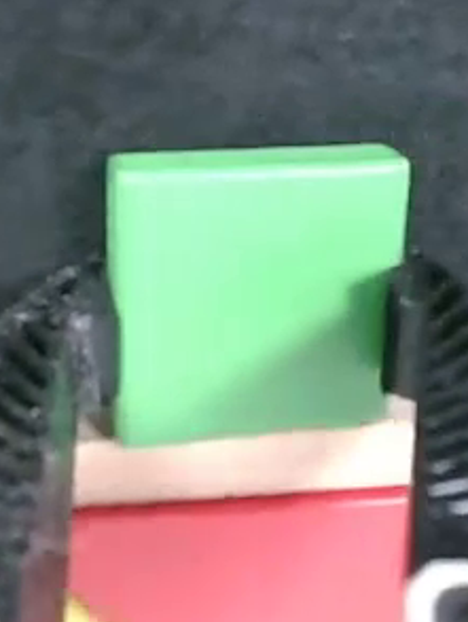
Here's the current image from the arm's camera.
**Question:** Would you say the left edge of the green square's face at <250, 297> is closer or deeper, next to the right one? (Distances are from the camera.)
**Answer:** closer

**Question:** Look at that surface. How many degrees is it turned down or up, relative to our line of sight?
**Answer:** down by 26 deg

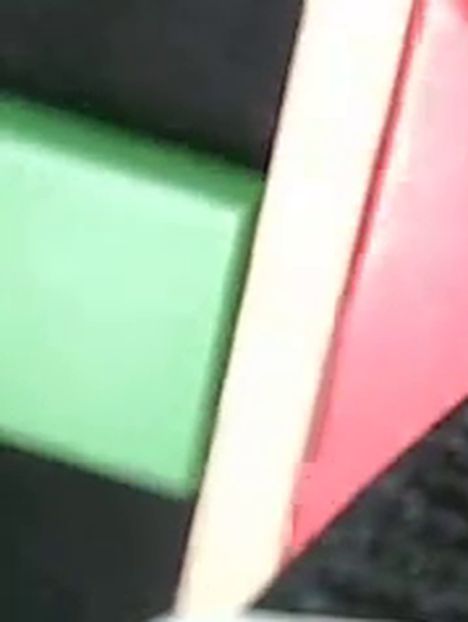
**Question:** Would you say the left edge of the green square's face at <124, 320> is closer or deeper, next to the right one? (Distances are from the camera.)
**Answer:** deeper

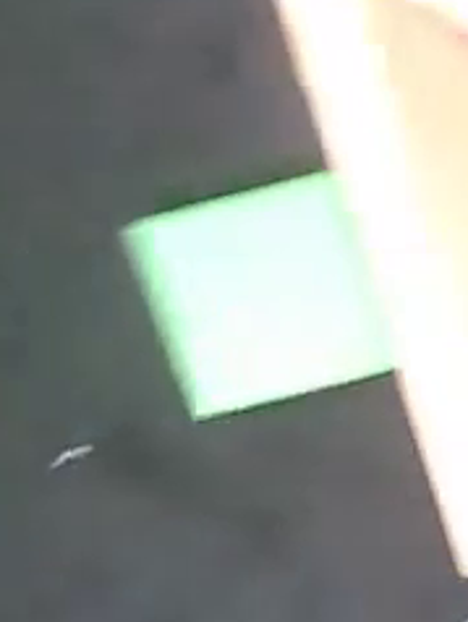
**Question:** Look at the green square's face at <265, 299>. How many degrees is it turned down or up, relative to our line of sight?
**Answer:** down by 18 deg

